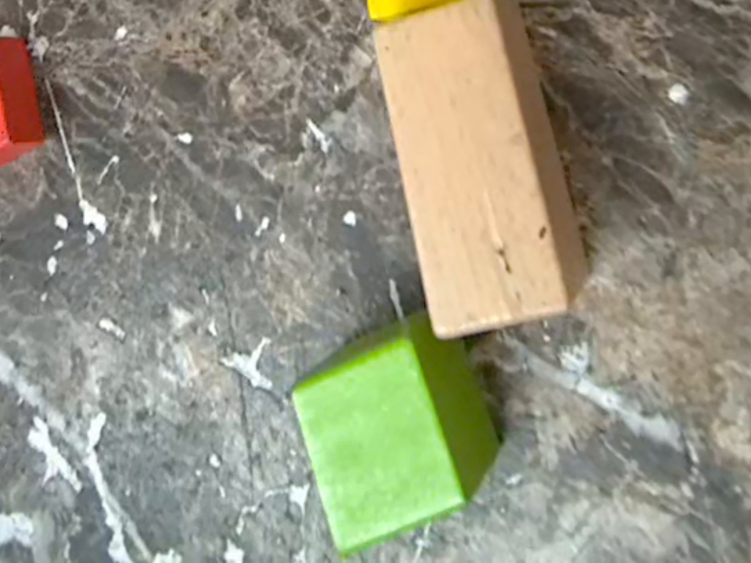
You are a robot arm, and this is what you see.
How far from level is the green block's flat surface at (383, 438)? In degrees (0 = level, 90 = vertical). 1 deg
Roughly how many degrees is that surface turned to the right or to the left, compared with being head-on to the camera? to the left by 21 deg
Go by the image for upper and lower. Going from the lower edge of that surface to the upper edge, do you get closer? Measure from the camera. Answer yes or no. yes
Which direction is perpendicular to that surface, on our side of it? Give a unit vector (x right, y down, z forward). (-0.35, 0.18, -0.92)
